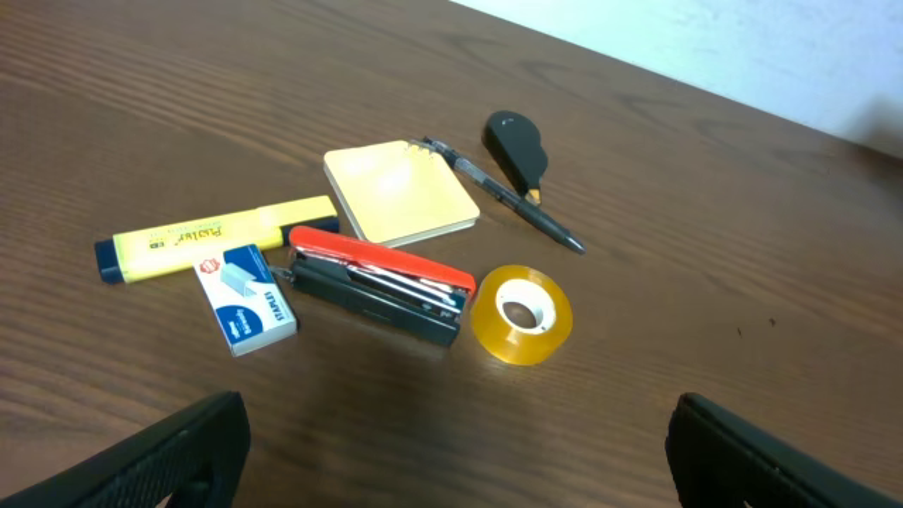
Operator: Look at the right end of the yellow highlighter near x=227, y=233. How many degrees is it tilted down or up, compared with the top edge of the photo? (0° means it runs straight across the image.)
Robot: up by 13°
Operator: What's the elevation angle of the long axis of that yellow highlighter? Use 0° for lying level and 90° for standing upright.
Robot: 2°
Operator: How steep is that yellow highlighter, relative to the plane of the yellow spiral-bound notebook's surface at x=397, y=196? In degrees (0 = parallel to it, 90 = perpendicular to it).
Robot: 1°
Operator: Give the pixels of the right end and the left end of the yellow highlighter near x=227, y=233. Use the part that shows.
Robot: x=334, y=207 and x=96, y=264
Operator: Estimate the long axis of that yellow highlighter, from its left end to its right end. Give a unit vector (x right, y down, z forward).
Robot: [0.83, -0.27, 0.48]
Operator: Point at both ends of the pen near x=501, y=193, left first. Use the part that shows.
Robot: x=419, y=134 and x=584, y=252
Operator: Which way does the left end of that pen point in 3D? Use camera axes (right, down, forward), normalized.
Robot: [-0.77, -0.60, 0.23]
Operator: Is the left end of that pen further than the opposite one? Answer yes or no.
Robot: yes
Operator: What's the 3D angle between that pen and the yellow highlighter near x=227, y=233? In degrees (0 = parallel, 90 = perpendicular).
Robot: 69°
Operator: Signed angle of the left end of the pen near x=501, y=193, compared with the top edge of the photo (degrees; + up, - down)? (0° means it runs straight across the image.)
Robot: 36
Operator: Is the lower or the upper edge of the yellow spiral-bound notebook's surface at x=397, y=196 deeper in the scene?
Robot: the upper edge
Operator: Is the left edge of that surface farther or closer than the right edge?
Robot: closer
